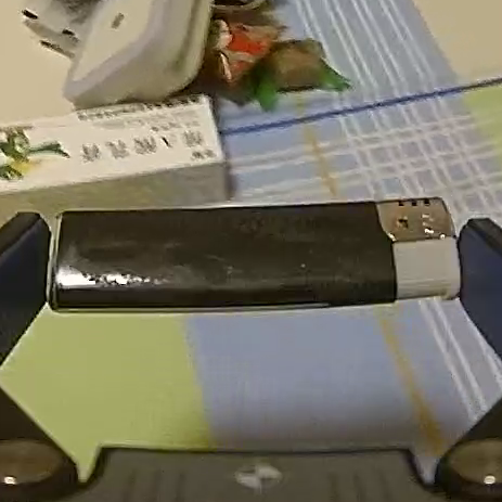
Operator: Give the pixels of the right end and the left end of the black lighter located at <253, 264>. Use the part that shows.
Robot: <460, 253> and <45, 264>
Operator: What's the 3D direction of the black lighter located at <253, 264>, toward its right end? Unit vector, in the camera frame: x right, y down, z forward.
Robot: [1.00, -0.03, 0.01]
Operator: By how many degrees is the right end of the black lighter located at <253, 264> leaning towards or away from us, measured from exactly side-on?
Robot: Away by 1 degree.
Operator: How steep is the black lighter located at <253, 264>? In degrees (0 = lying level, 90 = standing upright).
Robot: 1 degree.
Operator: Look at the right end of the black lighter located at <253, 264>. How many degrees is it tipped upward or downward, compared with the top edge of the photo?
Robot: Up by 2 degrees.
